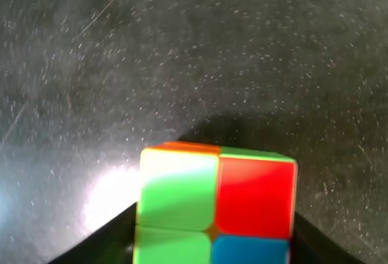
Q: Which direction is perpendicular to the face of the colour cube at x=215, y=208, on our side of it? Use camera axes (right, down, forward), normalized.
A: [-0.11, -0.01, -0.99]
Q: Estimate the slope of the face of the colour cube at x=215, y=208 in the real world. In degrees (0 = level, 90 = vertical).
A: 1 deg
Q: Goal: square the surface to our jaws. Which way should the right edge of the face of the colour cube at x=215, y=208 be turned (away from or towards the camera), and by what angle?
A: turn it away from the camera by 2 deg
